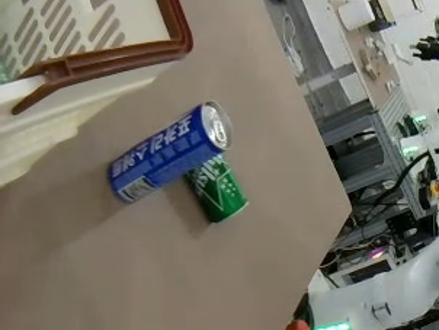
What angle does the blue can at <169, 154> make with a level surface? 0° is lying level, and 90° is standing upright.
82 degrees
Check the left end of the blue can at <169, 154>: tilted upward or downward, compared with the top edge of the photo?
downward
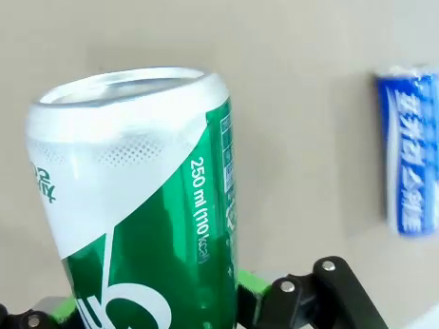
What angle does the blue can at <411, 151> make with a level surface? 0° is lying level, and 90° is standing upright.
0 degrees
